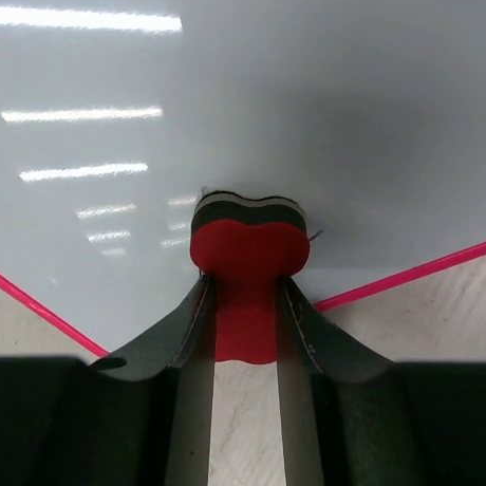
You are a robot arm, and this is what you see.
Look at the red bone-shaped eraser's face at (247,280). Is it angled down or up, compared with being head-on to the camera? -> down
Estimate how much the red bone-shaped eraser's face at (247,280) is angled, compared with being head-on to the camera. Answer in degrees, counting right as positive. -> 3
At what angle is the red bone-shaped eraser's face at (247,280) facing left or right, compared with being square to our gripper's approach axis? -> right by 4 degrees
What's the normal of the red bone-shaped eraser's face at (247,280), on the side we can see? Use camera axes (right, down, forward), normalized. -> (0.04, 0.49, -0.87)
